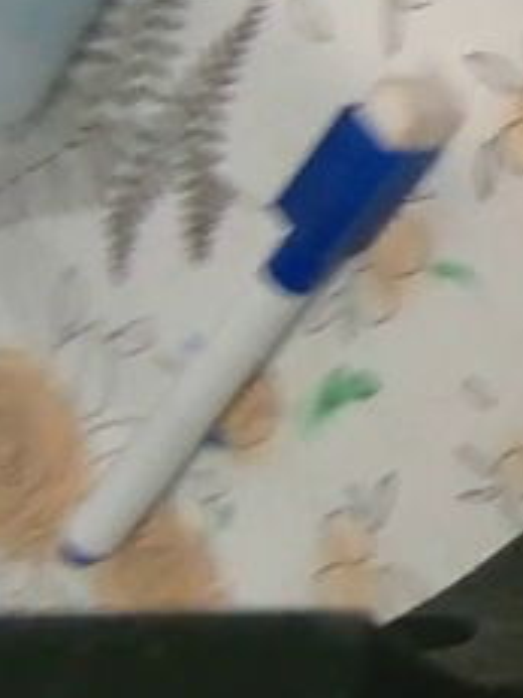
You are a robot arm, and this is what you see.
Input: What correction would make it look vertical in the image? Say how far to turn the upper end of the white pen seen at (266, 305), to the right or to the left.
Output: turn it left by 36°
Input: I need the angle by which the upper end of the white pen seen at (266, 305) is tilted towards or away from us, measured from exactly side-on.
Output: towards by 38°
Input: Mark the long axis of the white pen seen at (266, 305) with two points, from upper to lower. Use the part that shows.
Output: (433, 74) and (79, 566)
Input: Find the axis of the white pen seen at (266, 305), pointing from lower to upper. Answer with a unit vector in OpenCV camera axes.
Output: (0.44, -0.66, -0.61)
